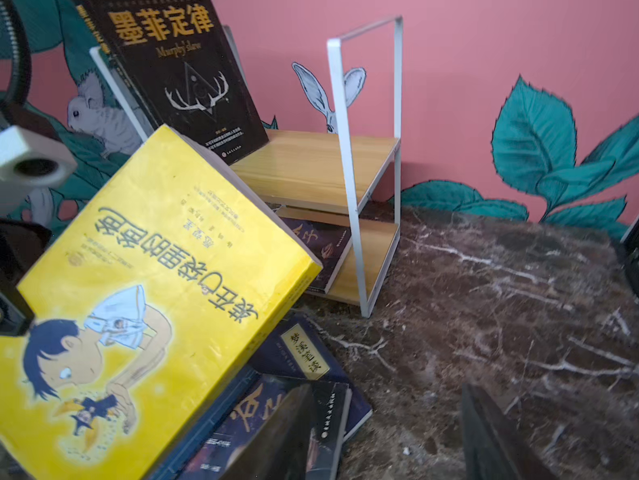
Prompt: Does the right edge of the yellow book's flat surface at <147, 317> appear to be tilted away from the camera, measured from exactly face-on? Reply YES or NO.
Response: NO

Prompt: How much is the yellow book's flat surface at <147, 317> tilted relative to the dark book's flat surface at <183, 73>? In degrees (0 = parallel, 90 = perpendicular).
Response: 65 degrees

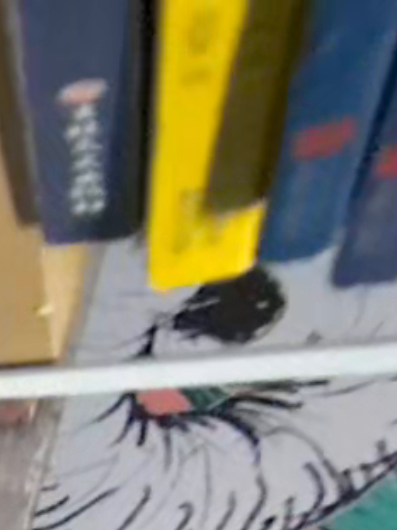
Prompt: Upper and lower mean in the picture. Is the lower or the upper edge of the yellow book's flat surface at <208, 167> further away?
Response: The lower edge

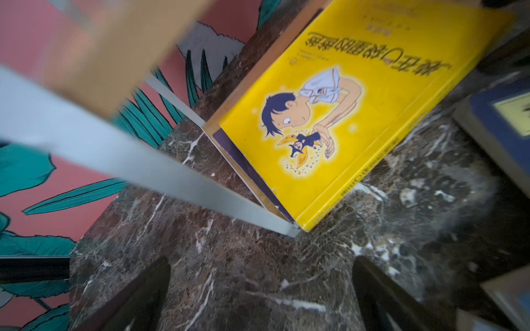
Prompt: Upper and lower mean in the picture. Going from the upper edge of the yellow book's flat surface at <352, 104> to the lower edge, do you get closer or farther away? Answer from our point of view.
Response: Closer

